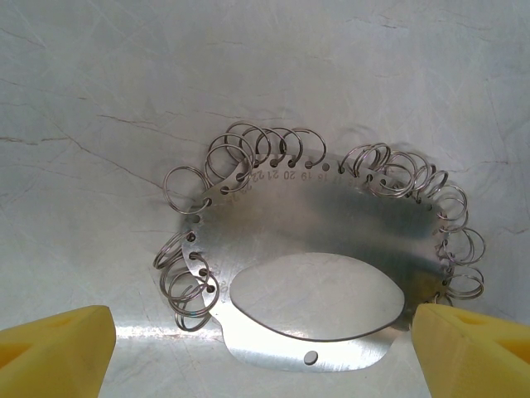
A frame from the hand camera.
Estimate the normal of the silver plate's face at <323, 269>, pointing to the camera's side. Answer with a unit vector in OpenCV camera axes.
[0.33, 0.10, -0.94]
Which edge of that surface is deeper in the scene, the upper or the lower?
lower
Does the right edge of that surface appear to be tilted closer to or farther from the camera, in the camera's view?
farther
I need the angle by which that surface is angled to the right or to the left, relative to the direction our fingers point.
20° right
